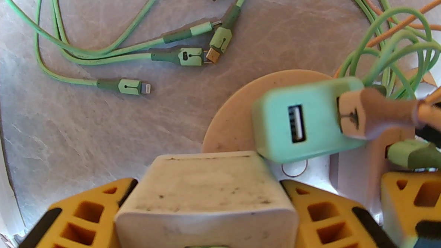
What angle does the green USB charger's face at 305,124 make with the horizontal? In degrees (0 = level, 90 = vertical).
2 deg

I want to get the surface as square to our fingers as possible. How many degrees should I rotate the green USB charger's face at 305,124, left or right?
turn it 13 deg right

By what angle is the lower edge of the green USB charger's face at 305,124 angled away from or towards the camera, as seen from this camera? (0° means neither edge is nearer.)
5 deg away from the camera

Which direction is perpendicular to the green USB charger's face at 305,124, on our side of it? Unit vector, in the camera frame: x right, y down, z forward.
[-0.05, 0.09, -1.00]

